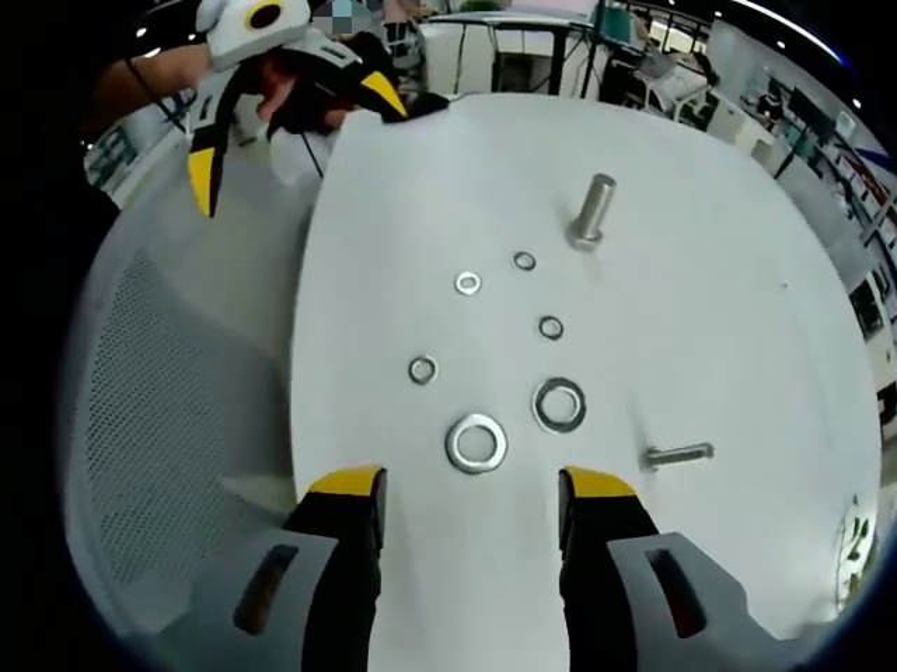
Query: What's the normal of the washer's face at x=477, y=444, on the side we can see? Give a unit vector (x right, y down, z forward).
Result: [-0.06, -0.43, -0.90]
